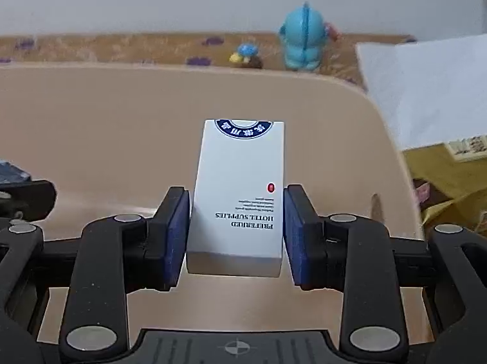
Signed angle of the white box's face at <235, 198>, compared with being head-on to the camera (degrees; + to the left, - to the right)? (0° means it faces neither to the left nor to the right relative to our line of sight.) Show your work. Normal (right, down, forward): x=0.01, y=-0.59, z=-0.81
Result: 1
